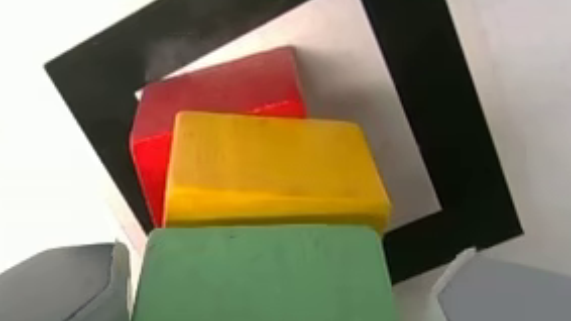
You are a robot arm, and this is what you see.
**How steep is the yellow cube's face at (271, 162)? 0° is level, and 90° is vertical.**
87 deg

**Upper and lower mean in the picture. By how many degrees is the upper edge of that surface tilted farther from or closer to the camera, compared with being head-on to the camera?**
farther from the camera by 64 deg

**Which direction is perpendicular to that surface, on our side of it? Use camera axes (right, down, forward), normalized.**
x=0.07, y=-0.90, z=-0.44

